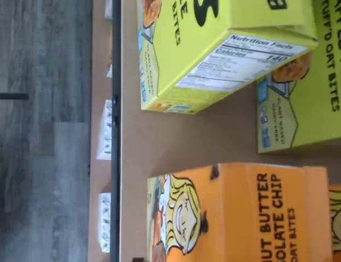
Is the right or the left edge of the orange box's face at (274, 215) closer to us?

left

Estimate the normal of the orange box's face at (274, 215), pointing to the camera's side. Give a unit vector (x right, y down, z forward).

[0.26, -0.19, -0.95]

